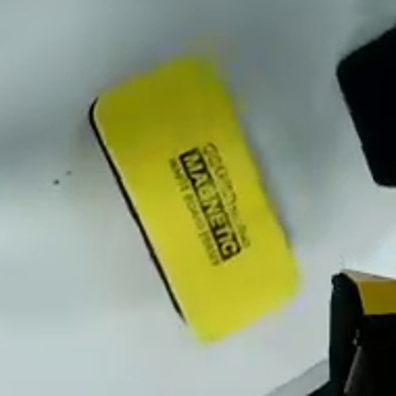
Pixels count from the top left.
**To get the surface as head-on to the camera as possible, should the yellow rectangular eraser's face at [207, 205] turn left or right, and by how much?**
turn it 19° left

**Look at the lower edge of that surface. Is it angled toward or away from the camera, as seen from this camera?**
away

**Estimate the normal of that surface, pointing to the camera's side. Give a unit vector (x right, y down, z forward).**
x=0.31, y=0.12, z=-0.94

